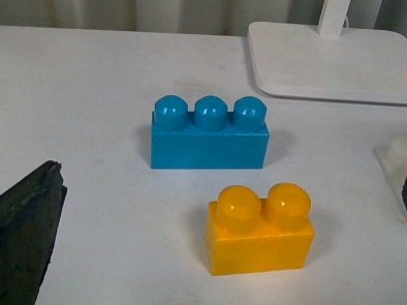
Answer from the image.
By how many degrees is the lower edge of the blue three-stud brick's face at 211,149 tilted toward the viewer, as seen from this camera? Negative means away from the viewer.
-42
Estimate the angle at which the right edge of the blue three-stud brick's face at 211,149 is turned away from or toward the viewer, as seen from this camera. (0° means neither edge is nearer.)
7 deg away from the viewer
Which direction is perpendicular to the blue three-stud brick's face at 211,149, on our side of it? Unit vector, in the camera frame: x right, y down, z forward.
[0.08, 0.67, -0.73]
